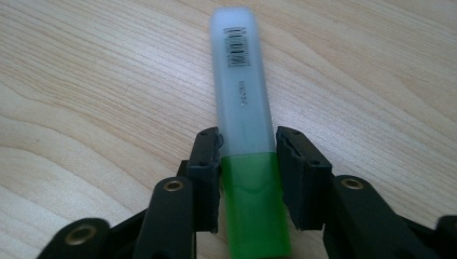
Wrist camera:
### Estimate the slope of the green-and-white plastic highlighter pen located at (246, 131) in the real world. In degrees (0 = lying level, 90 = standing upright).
2 degrees

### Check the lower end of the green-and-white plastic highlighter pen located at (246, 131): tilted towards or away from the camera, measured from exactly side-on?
towards the camera

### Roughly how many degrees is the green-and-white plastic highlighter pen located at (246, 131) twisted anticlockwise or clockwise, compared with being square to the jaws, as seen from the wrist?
anticlockwise by 7 degrees

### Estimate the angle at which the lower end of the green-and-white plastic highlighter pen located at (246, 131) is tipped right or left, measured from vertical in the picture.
right by 7 degrees

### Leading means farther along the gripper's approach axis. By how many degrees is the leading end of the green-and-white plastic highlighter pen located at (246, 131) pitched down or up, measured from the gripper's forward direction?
up by 57 degrees

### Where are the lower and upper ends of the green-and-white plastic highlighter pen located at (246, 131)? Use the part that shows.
(262, 257) and (229, 7)

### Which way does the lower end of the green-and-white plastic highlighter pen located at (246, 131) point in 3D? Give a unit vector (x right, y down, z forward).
(0.11, 0.96, -0.26)

